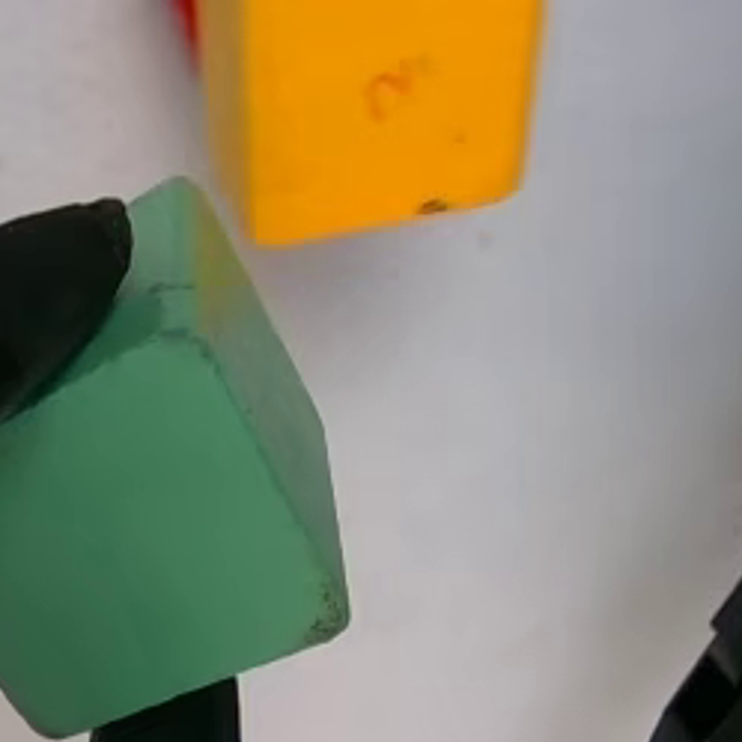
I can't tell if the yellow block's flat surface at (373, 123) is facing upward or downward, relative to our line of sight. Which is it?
Down
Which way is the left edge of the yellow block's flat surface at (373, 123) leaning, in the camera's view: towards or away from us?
Towards
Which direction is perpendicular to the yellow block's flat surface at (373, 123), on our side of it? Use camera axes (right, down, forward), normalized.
x=0.23, y=0.59, z=-0.77
